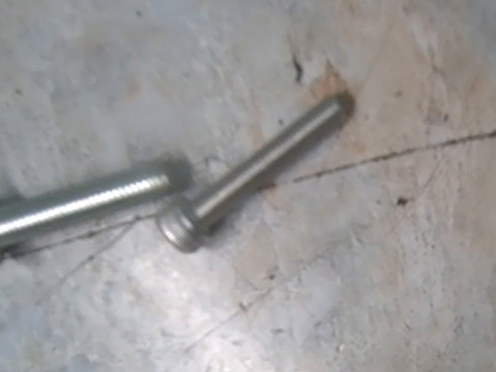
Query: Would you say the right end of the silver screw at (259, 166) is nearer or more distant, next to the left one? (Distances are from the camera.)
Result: nearer
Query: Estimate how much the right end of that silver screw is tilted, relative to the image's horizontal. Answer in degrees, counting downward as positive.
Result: -38
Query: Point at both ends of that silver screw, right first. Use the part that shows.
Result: (349, 95) and (167, 239)
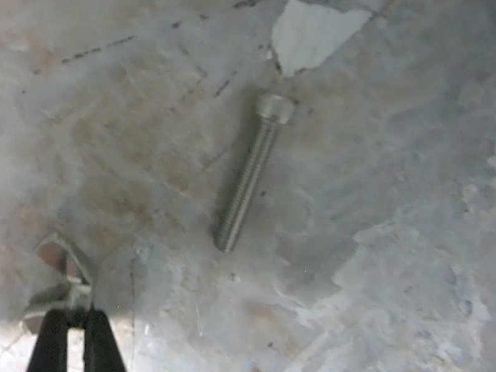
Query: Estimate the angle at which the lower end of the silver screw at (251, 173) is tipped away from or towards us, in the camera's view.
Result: 11 degrees away from us
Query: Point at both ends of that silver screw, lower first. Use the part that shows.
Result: (221, 250) and (282, 96)
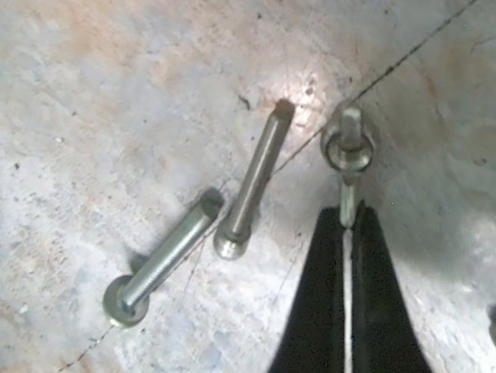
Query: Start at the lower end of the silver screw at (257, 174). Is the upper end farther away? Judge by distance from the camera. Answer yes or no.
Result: no
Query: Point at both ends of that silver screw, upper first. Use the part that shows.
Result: (287, 100) and (223, 258)
